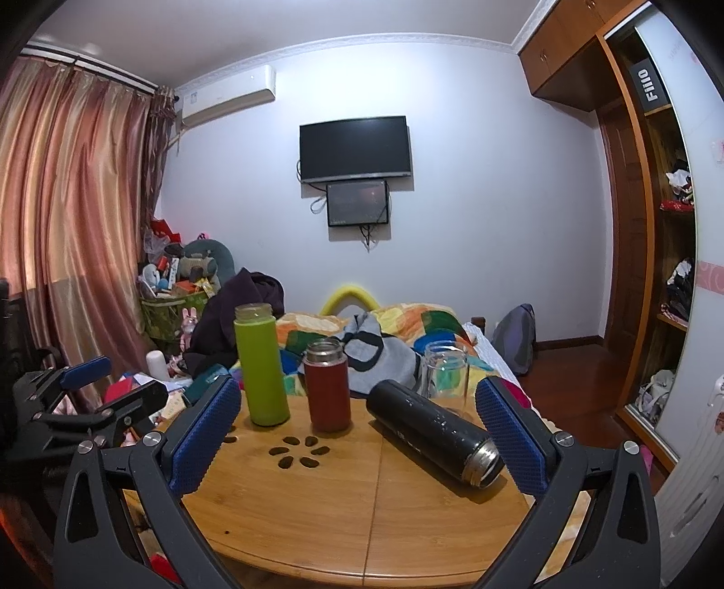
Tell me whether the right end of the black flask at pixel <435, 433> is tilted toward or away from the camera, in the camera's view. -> Toward
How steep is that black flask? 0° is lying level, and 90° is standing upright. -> 1°
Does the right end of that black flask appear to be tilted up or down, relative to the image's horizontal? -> Down
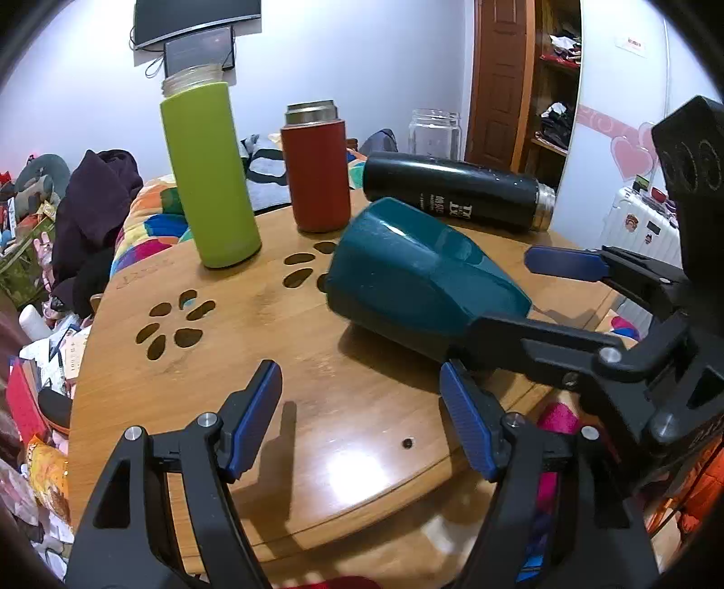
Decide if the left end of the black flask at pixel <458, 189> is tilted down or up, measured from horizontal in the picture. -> Up
